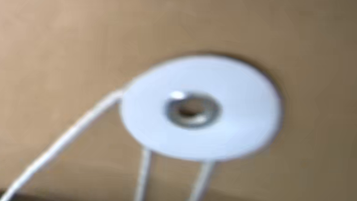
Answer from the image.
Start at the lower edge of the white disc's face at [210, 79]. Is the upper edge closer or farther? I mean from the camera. closer
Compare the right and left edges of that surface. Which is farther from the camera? right
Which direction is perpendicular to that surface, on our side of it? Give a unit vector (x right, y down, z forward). [0.12, 0.62, -0.78]
